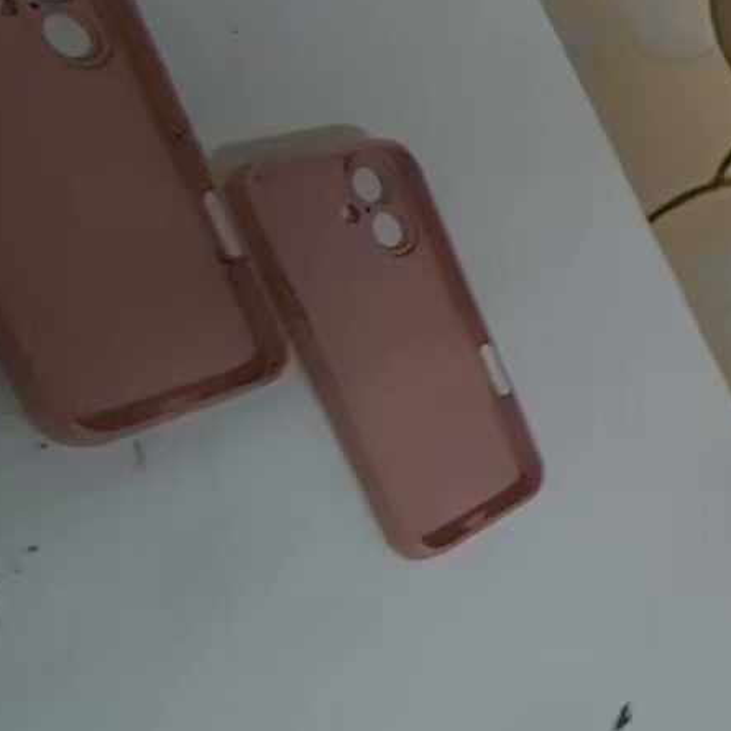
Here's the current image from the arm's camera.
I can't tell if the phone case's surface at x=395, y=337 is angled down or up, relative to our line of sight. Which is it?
Up.

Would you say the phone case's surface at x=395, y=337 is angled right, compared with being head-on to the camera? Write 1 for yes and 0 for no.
1

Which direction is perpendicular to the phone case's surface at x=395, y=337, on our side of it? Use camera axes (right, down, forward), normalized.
x=0.65, y=-0.25, z=-0.72

